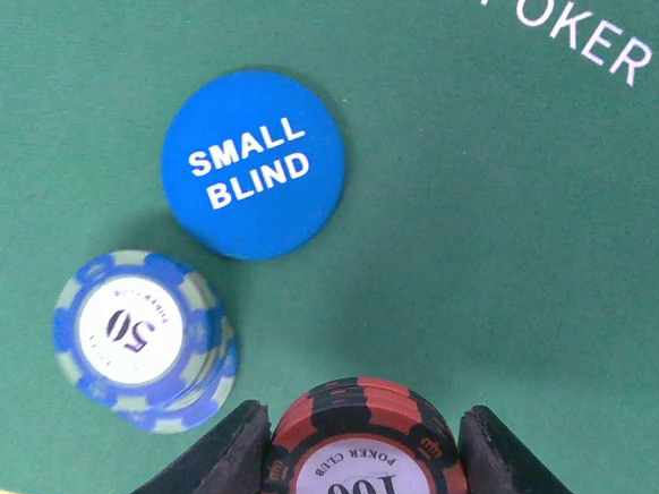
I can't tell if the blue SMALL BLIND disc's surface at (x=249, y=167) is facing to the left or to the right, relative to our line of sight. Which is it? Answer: Left.
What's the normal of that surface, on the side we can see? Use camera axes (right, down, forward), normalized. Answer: x=-0.10, y=-0.01, z=-0.99
